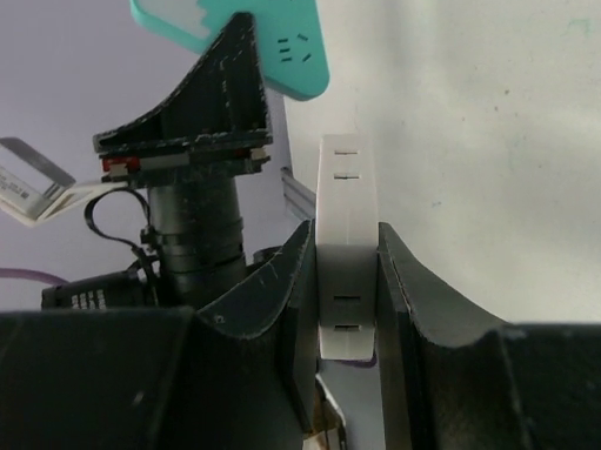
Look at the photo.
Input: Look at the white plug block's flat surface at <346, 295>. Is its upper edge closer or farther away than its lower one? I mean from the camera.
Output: closer
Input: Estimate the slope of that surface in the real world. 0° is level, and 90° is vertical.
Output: 64°
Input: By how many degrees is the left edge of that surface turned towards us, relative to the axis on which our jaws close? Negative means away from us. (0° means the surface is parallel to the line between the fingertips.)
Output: 1
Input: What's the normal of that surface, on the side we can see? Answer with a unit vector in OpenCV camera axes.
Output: (-0.08, 0.49, -0.87)
